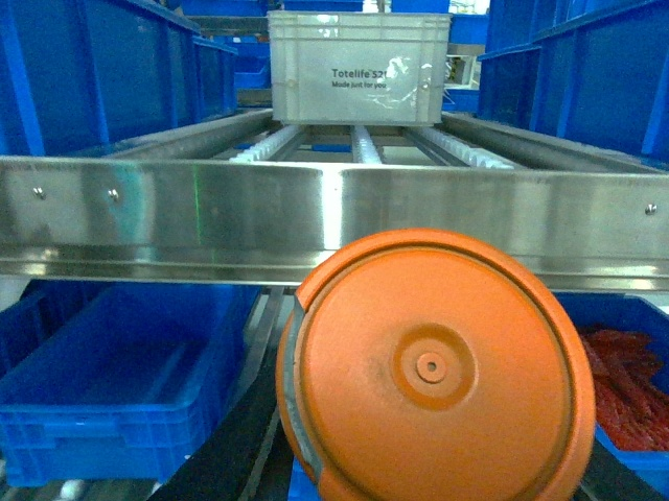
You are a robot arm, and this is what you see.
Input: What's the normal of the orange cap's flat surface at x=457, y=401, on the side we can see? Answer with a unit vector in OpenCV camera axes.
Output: x=-0.02, y=-0.14, z=-0.99
